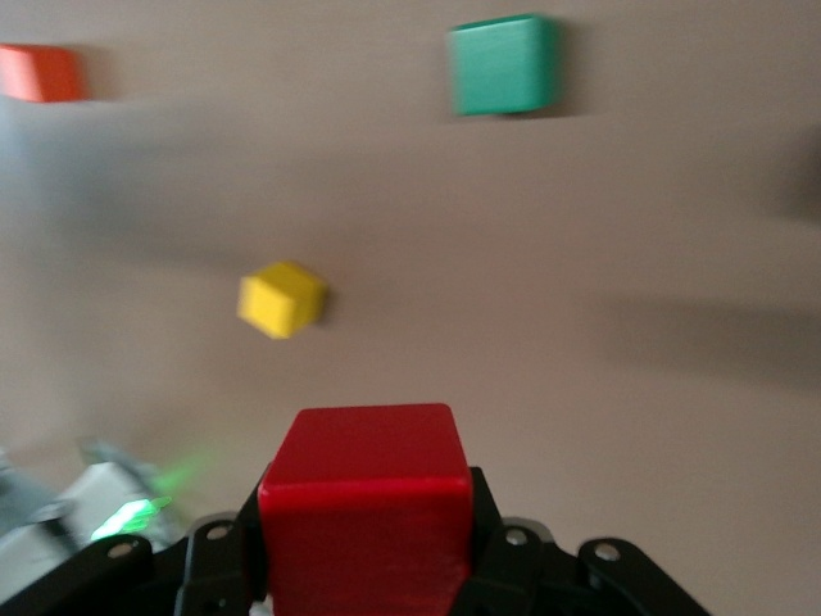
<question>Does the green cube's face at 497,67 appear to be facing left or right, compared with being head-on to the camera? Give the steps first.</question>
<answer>Normal (right, down, forward): [-0.45, 0.40, -0.80]
Result: left</answer>
